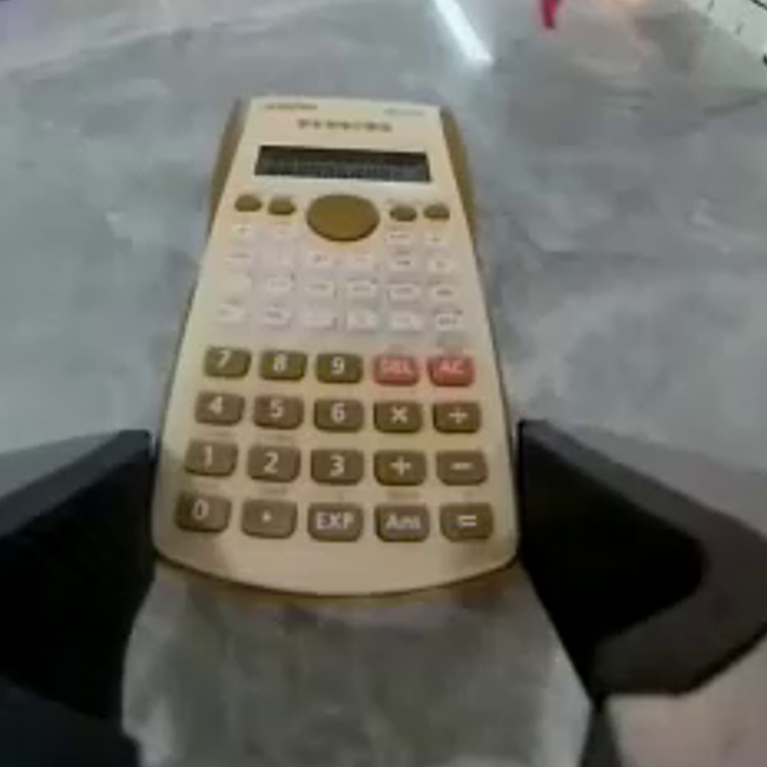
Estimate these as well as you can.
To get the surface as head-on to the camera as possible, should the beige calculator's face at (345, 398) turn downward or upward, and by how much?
turn it downward by 22°
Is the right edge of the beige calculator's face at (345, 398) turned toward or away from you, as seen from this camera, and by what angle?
away from me by 4°
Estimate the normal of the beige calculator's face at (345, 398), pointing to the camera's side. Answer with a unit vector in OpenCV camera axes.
(0.13, -0.40, -0.91)
